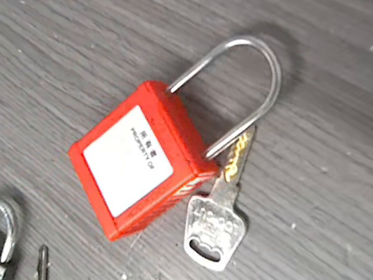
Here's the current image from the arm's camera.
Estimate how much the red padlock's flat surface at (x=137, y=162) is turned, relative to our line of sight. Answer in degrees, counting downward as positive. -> 2
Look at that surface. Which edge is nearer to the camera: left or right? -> The right edge.
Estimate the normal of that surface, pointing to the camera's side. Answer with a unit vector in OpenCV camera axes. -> x=-0.43, y=0.00, z=-0.90
